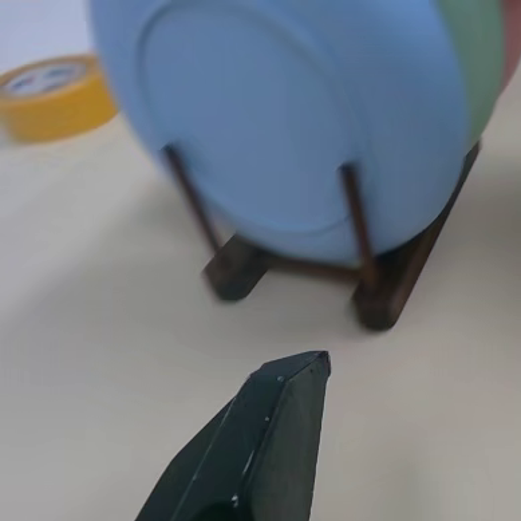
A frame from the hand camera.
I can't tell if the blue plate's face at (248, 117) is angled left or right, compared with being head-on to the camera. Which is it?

left

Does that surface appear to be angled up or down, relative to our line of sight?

down

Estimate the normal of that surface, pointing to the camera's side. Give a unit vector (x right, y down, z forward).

x=-0.47, y=0.66, z=-0.59

